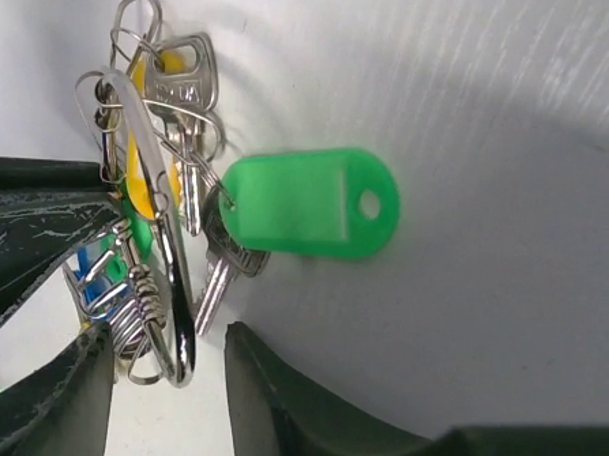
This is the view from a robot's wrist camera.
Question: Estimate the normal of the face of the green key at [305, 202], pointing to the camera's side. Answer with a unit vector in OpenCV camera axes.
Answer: x=-0.66, y=0.17, z=-0.73

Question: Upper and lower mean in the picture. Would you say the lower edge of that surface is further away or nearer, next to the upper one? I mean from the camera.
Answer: further away

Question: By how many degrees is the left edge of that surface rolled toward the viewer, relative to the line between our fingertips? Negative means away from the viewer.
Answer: -54

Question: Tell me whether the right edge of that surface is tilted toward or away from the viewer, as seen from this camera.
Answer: toward

